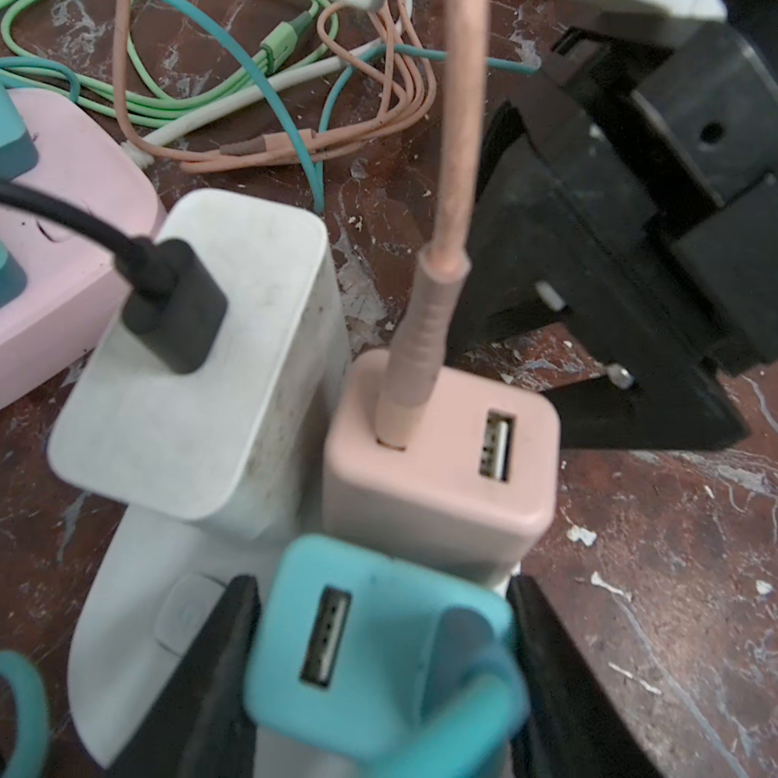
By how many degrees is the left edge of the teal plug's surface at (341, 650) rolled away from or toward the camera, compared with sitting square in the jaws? 0°
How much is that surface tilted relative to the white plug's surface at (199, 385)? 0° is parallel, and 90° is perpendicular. 2°
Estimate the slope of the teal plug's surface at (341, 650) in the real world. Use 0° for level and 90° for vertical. 5°
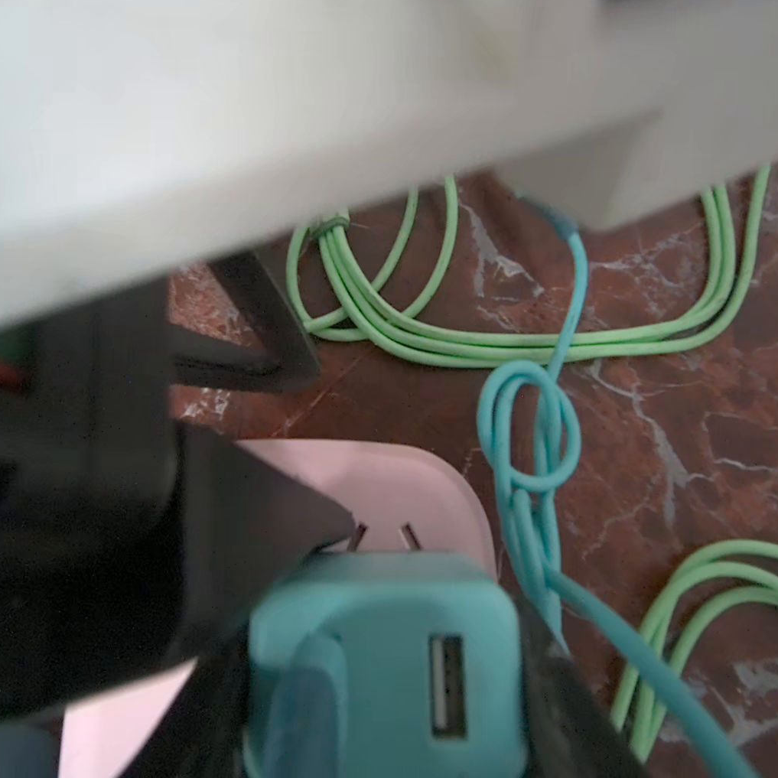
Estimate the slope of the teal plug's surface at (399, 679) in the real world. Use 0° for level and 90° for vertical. 3°
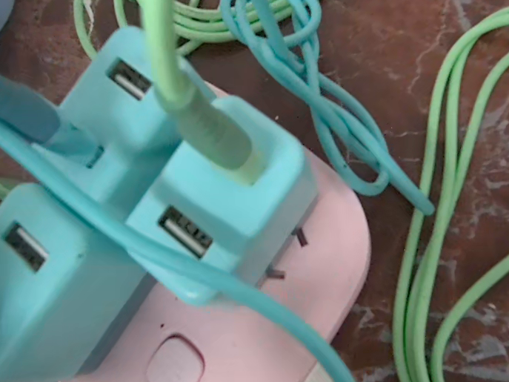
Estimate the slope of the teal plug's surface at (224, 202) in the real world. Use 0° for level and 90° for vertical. 4°
